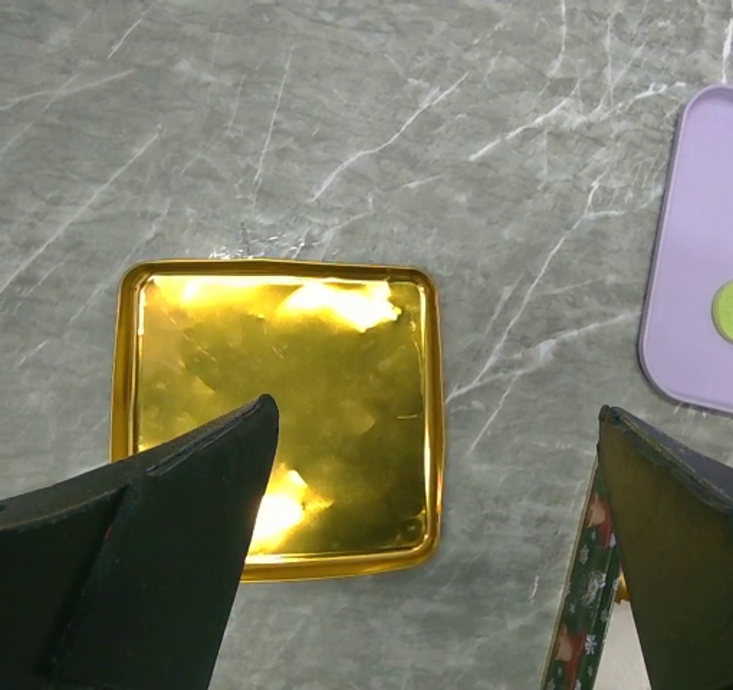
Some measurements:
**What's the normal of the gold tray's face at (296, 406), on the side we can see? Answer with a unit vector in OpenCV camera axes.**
[0.02, -0.06, -1.00]

